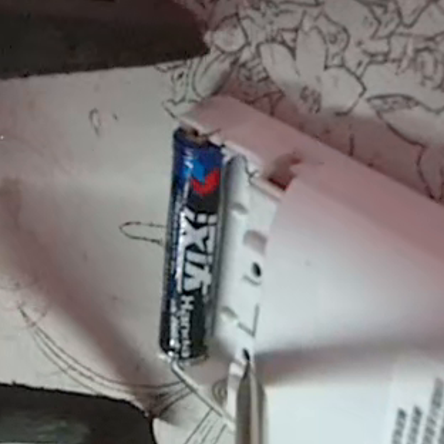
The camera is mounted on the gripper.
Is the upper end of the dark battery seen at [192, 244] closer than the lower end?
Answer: Yes.
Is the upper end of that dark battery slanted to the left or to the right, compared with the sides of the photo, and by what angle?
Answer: To the right by 5 degrees.
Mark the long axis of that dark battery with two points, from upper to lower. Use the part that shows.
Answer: [202, 130] and [182, 360]
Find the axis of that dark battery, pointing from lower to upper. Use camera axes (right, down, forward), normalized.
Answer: (0.10, -0.86, -0.50)
